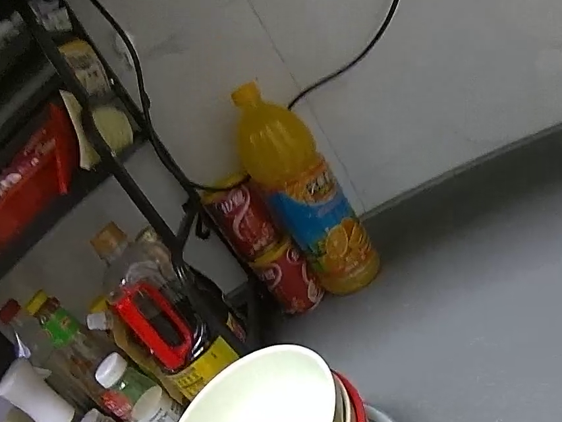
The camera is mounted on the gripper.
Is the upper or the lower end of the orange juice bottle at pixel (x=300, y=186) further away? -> Lower.
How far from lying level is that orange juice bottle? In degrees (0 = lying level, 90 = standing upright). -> 84°.
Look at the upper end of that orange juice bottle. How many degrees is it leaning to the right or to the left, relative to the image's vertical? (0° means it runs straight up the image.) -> 32° left.
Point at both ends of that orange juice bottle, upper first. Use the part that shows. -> (x=239, y=87) and (x=363, y=286)
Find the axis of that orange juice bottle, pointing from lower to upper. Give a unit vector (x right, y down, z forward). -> [-0.53, -0.80, -0.29]
